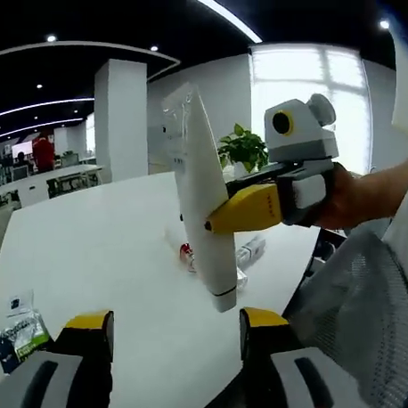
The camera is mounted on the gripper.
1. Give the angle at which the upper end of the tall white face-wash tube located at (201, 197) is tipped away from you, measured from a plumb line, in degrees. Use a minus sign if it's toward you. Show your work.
Ends: upper (174, 86); lower (220, 311)
Axis, lower to upper (right, down, forward): x=-0.18, y=-0.93, z=-0.32
Up: x=0.05, y=-0.95, z=-0.32
Result: -1
